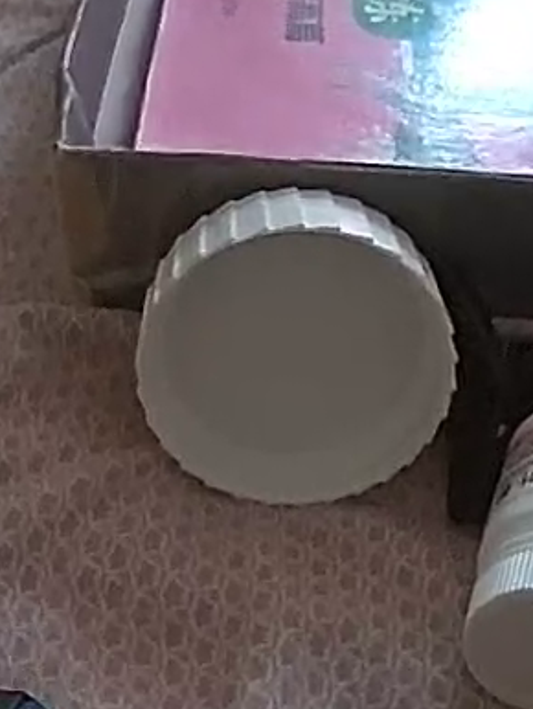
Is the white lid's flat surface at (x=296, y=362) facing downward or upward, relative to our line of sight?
down
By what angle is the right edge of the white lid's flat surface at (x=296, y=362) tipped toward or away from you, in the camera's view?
4 degrees away
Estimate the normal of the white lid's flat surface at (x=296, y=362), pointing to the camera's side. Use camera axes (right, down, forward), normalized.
(0.03, 0.45, -0.89)
